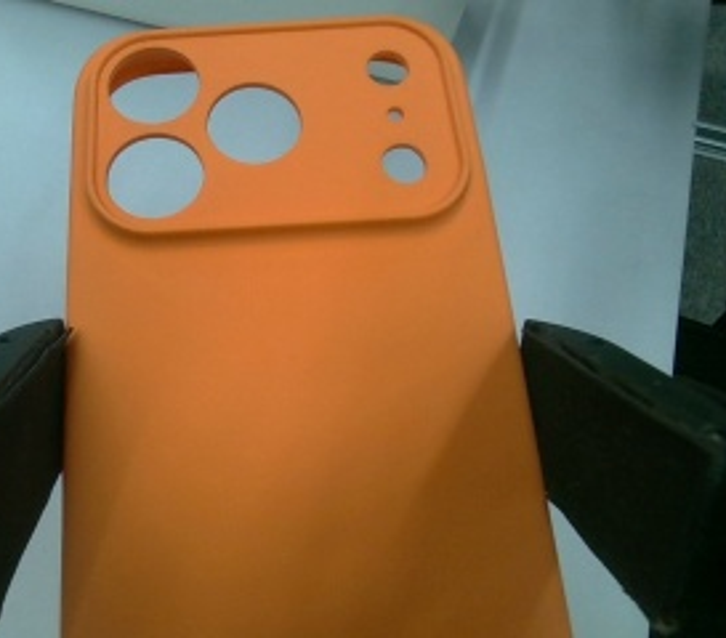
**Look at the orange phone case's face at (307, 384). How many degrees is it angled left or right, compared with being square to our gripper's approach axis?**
Left by 1 deg.

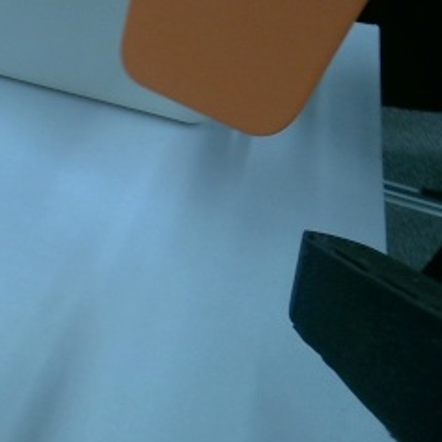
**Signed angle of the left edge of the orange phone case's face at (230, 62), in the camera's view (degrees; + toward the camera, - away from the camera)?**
-18

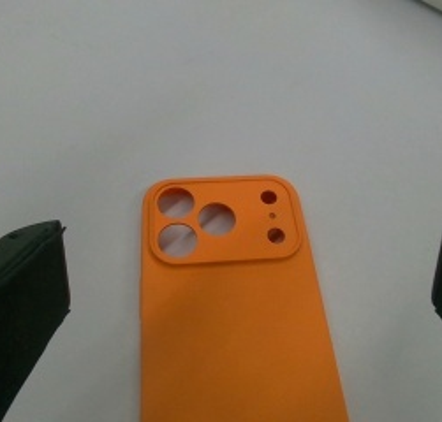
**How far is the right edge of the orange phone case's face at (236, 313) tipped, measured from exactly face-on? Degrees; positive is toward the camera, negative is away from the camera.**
-6

